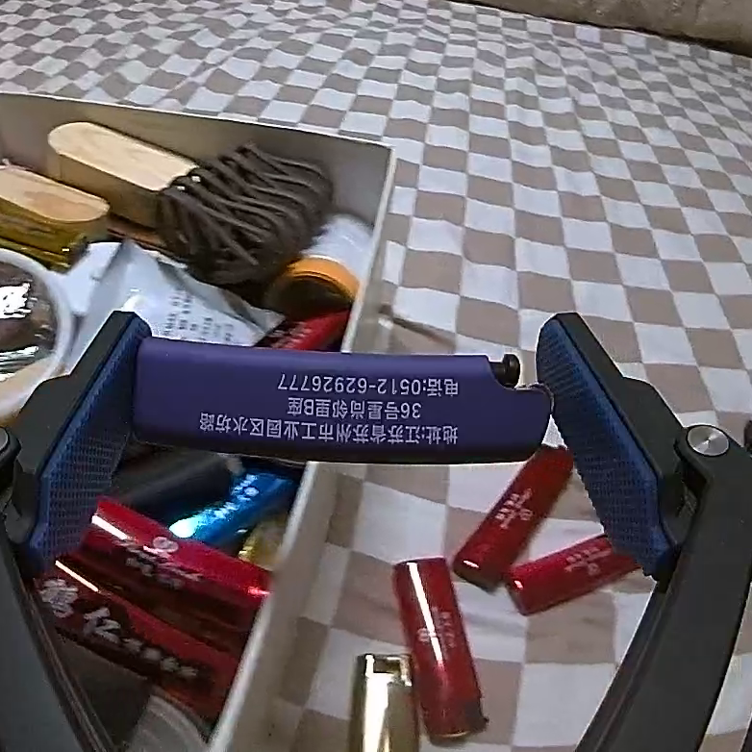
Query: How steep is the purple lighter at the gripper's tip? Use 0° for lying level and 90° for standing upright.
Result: 1 deg
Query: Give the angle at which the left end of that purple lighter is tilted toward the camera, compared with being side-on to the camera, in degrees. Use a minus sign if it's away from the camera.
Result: 0
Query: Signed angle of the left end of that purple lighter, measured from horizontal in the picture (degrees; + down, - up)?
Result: -3
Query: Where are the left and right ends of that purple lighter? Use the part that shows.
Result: (133, 388) and (550, 410)
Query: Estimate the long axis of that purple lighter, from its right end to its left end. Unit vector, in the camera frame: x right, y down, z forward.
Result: x=-1.00, y=-0.05, z=-0.06
